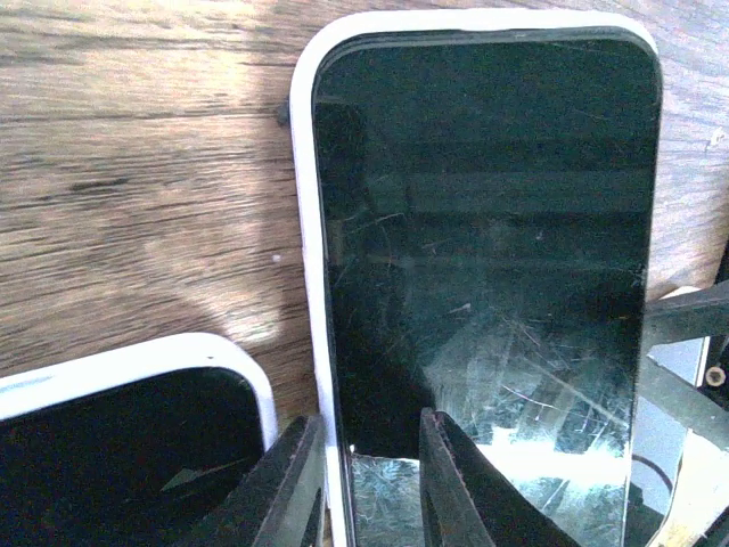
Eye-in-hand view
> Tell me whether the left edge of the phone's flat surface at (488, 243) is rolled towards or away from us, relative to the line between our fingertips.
Towards
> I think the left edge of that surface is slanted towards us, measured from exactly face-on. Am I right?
Yep
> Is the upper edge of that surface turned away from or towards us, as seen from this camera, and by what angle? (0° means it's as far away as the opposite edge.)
12 degrees towards
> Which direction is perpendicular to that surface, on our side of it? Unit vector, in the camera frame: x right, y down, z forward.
(0.20, 0.24, -0.95)
